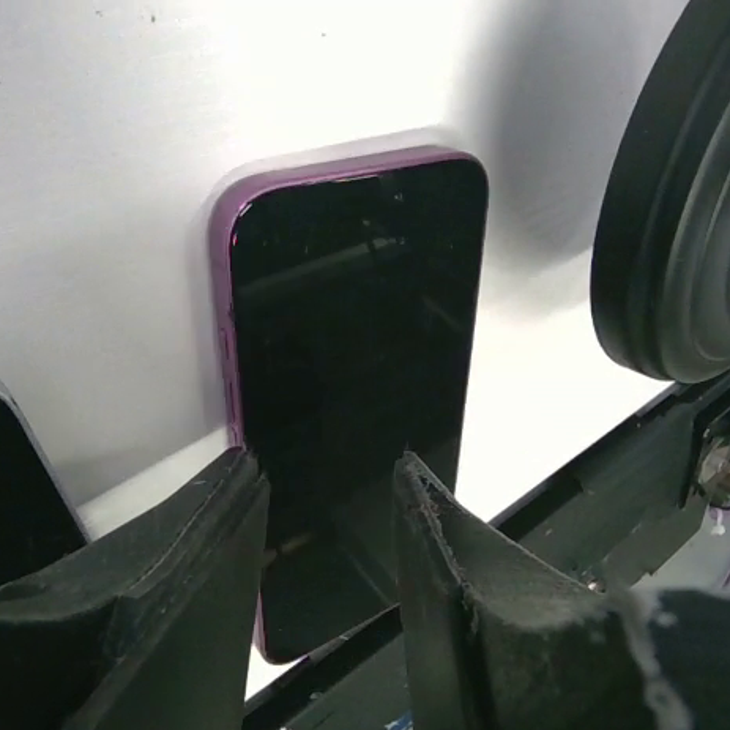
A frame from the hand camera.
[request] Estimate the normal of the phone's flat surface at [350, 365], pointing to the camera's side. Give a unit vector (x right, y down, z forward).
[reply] [0.62, 0.42, -0.67]
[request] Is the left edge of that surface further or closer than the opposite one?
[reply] Closer.
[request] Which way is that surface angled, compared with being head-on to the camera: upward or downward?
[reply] Downward.
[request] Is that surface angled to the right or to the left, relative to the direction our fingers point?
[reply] To the right.
